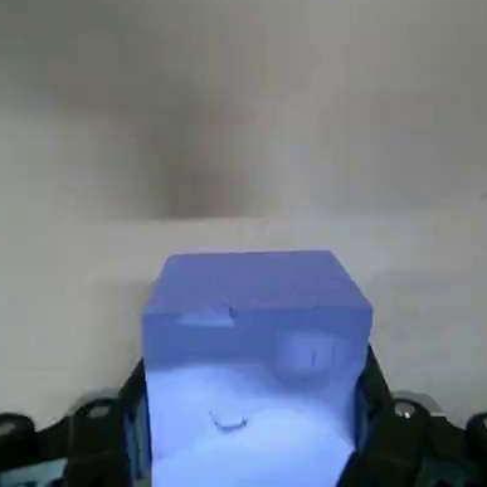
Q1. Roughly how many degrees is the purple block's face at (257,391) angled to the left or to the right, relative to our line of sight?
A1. to the right by 4°

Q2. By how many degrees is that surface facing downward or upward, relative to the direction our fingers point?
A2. downward by 1°

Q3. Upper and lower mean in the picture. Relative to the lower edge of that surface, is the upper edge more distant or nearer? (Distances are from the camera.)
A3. nearer

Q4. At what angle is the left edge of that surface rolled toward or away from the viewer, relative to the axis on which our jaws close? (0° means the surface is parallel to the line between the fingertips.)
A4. toward the viewer by 7°

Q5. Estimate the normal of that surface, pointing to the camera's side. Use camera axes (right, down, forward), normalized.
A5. x=0.03, y=0.24, z=-0.97

